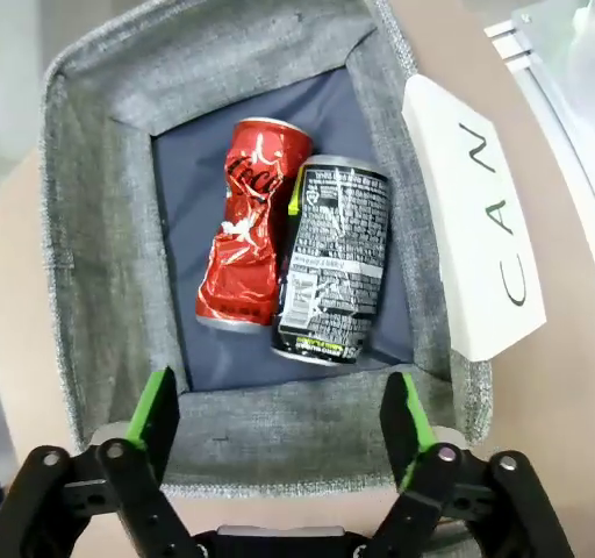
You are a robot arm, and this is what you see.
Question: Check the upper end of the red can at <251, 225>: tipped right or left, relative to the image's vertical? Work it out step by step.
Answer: Ends: upper <267, 119>; lower <236, 331>
Result: Right.

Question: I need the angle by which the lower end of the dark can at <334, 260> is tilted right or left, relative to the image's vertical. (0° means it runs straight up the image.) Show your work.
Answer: Ends: lower <323, 364>; upper <341, 156>
Result: 5 deg left.

